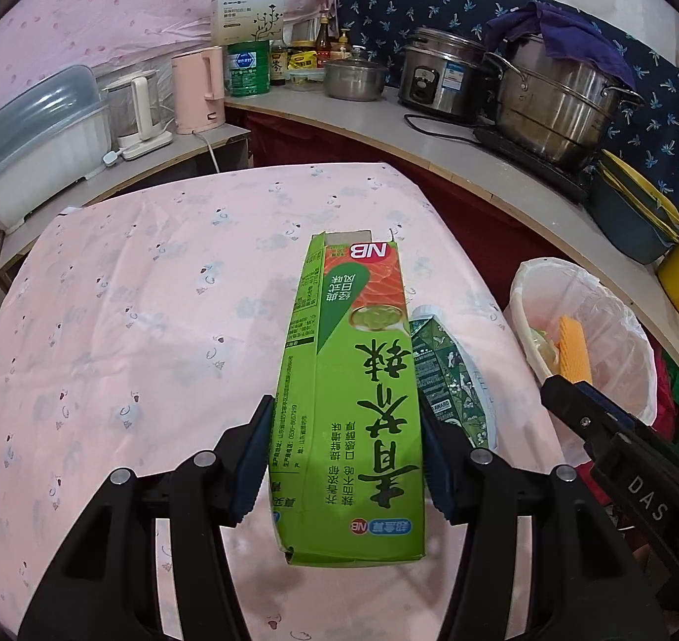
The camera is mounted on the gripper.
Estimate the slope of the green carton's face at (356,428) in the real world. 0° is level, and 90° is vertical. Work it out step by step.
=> Normal (right, down, forward): (-0.18, -0.61, -0.77)
Up: (0.06, -0.60, -0.80)
Result: 14 degrees
